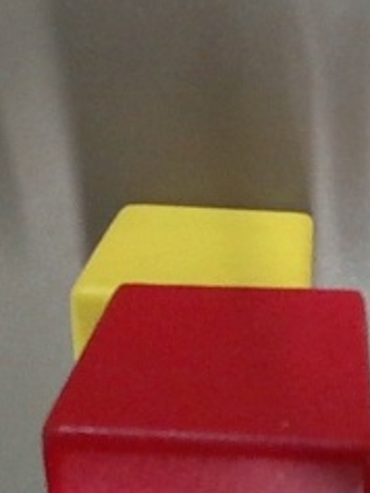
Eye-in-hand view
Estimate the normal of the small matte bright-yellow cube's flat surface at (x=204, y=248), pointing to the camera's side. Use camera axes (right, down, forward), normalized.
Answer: [0.02, -0.91, -0.42]
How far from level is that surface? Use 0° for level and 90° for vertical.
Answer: 90°
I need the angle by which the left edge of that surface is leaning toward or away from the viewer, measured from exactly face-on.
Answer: toward the viewer by 5°
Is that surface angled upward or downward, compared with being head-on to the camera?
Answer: upward
